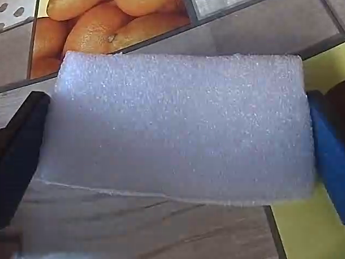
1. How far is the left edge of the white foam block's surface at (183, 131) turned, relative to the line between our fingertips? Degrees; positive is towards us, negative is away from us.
-7
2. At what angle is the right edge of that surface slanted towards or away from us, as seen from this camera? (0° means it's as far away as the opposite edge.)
5 deg towards us
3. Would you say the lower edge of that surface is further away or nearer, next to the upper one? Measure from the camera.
Nearer
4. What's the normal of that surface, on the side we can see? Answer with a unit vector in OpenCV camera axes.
x=-0.12, y=-0.20, z=-0.97
